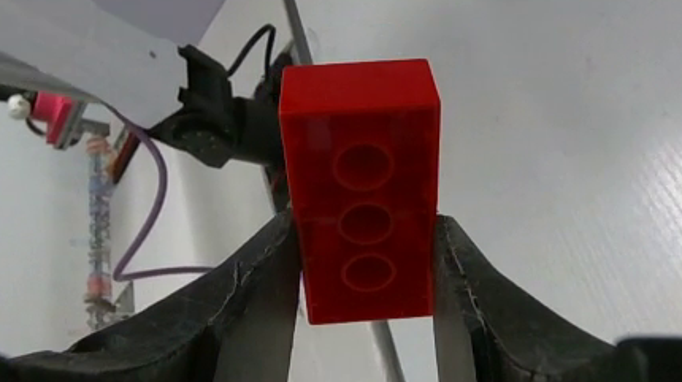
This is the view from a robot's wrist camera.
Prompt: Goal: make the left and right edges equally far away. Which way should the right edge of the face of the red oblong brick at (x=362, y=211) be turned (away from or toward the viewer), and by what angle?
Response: Turn it toward the viewer by 5 deg.

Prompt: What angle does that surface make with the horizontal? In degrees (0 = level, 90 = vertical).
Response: 71 deg.

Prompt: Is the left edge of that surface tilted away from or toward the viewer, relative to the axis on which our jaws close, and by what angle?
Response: Toward the viewer by 6 deg.

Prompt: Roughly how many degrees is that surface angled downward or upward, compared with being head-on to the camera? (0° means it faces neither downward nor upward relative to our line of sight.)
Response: Downward by 39 deg.

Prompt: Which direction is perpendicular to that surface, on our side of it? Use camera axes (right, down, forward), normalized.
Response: (0.04, 0.60, -0.80)

